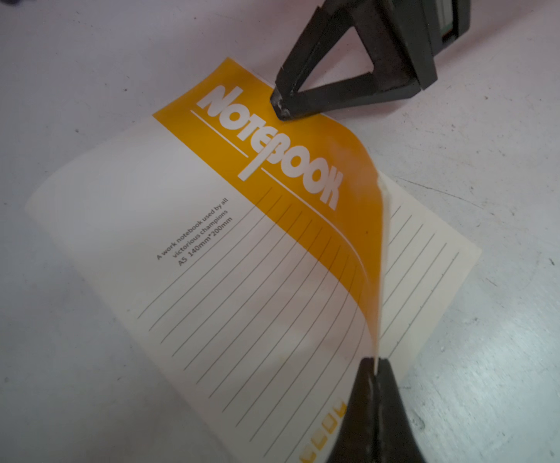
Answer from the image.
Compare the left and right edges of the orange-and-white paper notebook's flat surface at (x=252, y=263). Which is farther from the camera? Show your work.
Normal (right, down, forward): x=-0.28, y=-0.31, z=-0.91
Result: left
